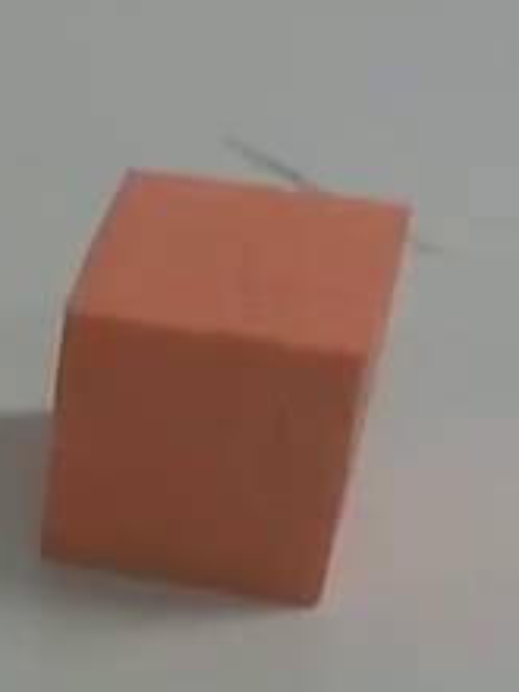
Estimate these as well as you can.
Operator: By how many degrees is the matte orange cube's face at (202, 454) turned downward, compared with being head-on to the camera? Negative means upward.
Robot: 33
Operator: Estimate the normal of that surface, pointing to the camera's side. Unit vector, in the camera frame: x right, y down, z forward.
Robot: [-0.15, 0.52, -0.84]
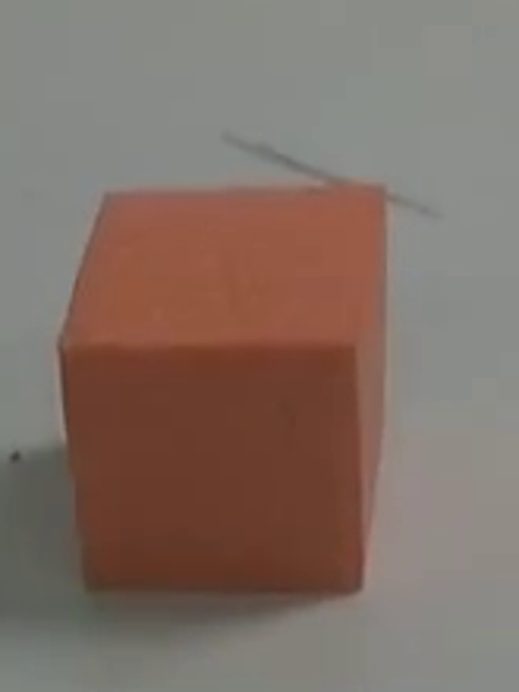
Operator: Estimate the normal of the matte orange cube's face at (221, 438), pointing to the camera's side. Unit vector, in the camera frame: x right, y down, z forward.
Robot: [-0.09, 0.55, -0.83]
